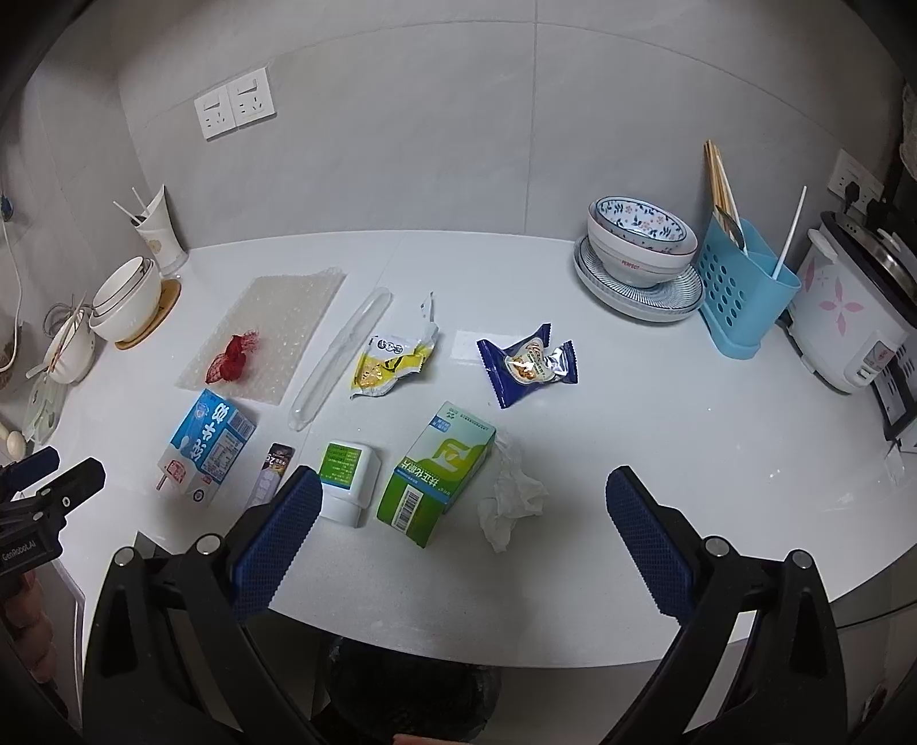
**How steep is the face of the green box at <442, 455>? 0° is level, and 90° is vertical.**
1°

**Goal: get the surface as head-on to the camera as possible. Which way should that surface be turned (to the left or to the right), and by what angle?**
turn it 5° right

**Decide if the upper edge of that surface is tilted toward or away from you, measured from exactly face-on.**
away

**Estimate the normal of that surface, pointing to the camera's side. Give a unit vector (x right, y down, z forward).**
[-0.03, -0.58, -0.82]

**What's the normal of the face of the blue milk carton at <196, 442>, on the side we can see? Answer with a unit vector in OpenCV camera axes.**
[-0.06, -0.58, -0.81]

